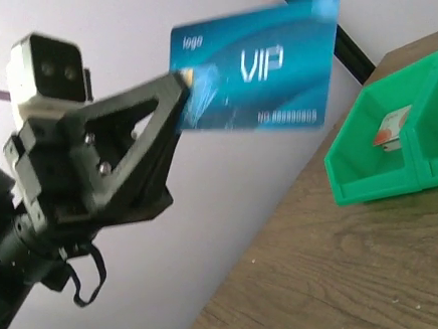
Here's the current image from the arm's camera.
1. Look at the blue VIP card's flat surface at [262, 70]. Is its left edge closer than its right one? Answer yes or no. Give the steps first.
Normal (right, down, forward): (-0.49, 0.01, -0.87)
Result: no
